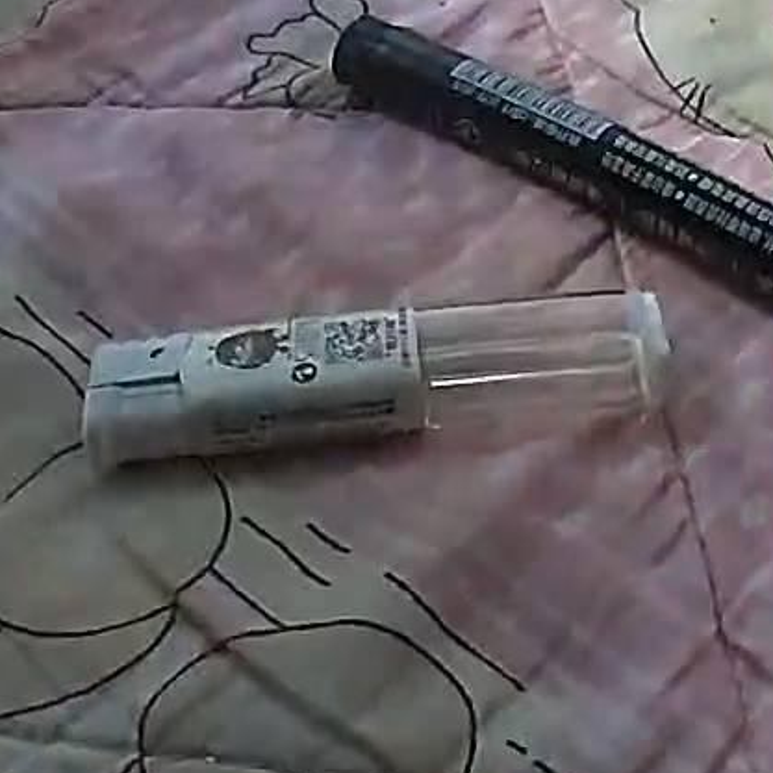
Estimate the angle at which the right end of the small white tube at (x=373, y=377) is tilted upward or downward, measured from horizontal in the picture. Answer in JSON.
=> {"direction": "up", "degrees": 6}
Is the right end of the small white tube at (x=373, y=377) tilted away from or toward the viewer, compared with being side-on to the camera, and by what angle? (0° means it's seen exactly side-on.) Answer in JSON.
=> {"direction": "away", "degrees": 6}
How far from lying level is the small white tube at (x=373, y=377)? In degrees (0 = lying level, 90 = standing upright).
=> 5 degrees
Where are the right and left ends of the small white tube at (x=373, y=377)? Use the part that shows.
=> (x=667, y=350) and (x=80, y=415)
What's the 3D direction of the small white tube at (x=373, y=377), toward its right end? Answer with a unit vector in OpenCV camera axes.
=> [0.99, -0.11, 0.11]
